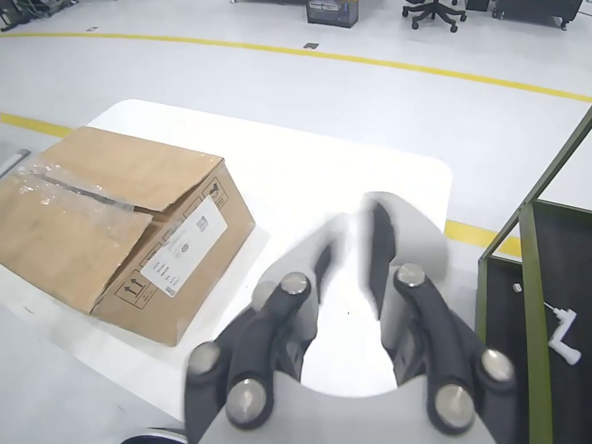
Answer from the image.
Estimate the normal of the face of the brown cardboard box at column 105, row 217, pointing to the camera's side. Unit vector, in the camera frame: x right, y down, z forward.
x=-0.21, y=-0.55, z=-0.81
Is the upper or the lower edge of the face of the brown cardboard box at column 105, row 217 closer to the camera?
the lower edge
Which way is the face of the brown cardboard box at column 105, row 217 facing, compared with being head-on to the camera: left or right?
left
